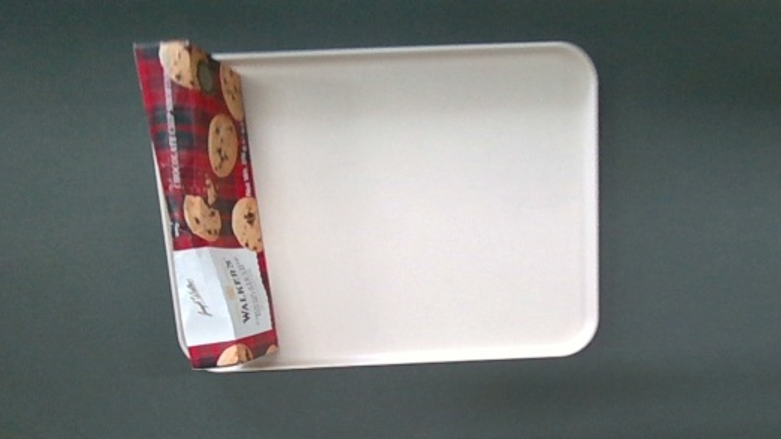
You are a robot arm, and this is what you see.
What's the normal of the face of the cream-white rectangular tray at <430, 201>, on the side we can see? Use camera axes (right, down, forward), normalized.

[-0.12, -0.04, -0.99]

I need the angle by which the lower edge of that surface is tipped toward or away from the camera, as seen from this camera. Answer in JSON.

{"direction": "toward", "degrees": 4}

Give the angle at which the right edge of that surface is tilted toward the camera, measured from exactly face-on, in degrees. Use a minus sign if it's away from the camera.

3

